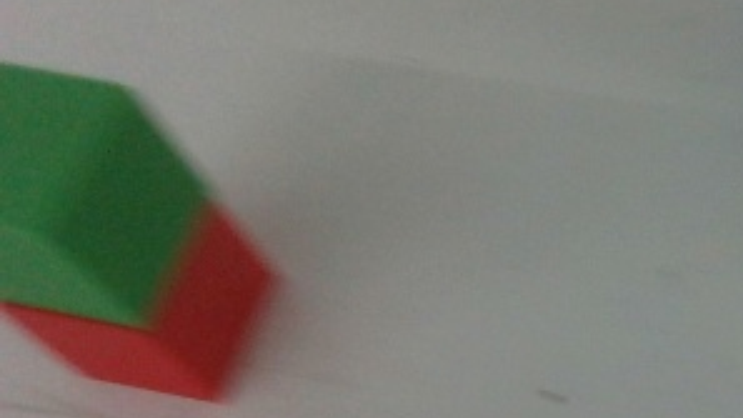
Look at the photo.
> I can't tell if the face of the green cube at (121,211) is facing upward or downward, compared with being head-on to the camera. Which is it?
down
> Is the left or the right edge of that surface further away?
right
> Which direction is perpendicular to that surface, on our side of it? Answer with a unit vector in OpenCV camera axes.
x=0.83, y=0.22, z=-0.51
